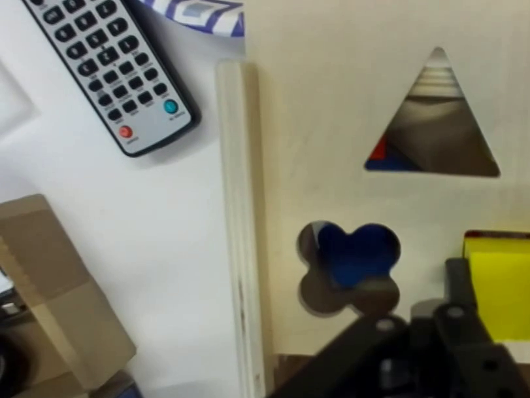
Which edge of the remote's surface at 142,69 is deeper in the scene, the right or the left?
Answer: the left edge
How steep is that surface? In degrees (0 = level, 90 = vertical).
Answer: 0°
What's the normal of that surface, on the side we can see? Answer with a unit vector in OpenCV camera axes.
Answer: (-0.31, 0.21, -0.93)
